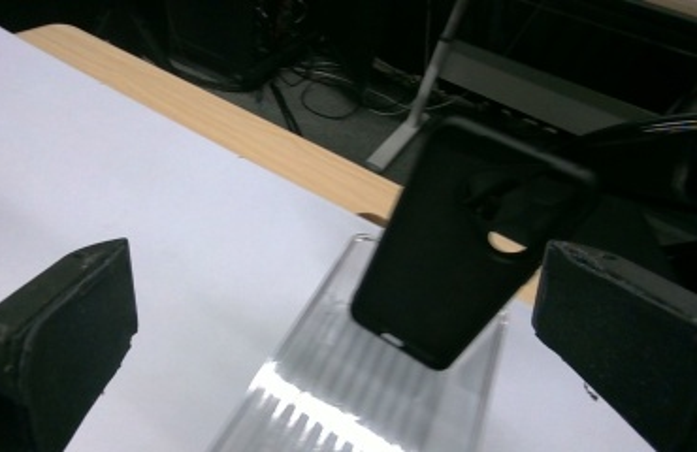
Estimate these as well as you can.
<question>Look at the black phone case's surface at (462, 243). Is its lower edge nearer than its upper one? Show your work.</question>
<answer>Normal (right, down, forward): (-0.35, 0.54, -0.76)
Result: no</answer>
